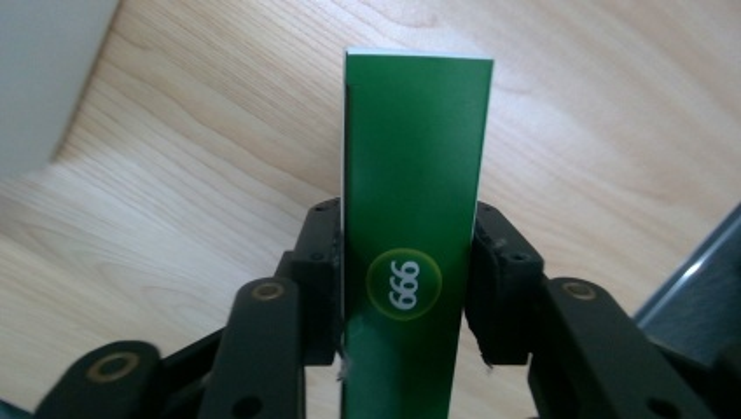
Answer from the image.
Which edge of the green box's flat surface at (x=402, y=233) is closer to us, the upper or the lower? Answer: upper
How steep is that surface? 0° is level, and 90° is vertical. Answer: 1°
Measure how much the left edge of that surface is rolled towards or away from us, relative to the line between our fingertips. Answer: 1° towards
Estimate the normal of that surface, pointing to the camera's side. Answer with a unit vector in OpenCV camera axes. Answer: x=0.02, y=0.28, z=-0.96
